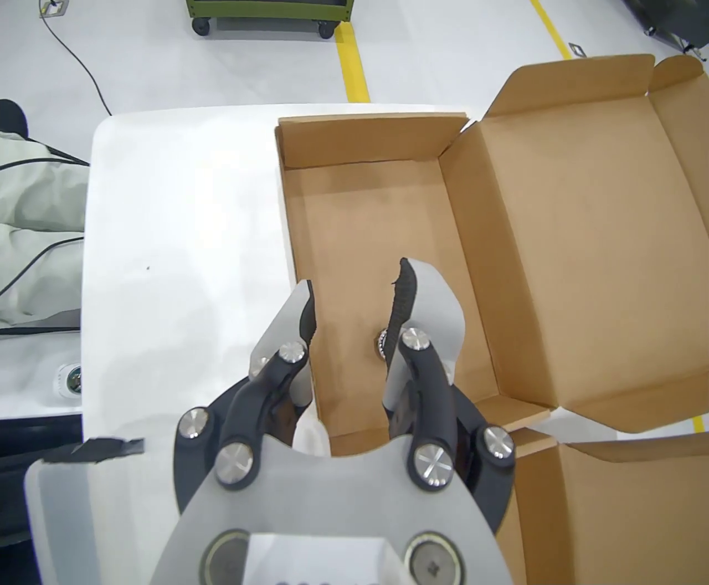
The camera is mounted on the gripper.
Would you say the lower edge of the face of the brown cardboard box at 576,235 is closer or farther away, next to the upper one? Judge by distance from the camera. Closer.
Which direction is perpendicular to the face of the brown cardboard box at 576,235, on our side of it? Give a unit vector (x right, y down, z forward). x=-0.19, y=-0.08, z=-0.98
